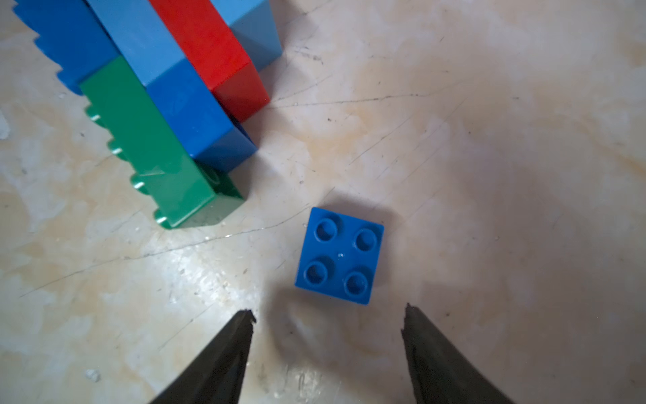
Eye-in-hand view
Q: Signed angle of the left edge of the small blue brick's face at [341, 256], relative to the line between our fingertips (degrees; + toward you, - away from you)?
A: 1
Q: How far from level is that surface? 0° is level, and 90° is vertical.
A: 1°
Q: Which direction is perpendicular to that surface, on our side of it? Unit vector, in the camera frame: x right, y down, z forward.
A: [0.01, -0.07, -1.00]
